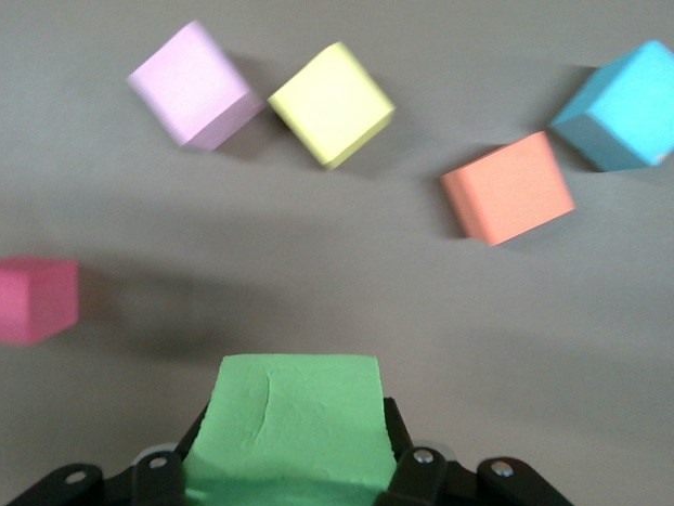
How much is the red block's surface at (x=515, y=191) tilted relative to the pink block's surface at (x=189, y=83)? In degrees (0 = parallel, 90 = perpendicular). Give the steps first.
Normal (right, down, forward): [-0.05, 0.11, -0.99]
Other normal: [-0.03, 0.11, -0.99]
Result: 1°
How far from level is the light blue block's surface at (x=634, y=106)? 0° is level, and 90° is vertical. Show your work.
Normal (right, down, forward): [-0.06, 0.14, -0.99]
Up: [-0.05, 0.12, -0.99]
Result: 1°
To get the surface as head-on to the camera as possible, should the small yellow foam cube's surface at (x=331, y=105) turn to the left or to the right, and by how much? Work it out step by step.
Normal (right, down, forward): [-0.07, 0.11, -0.99]
Result: Turn it right by 5°
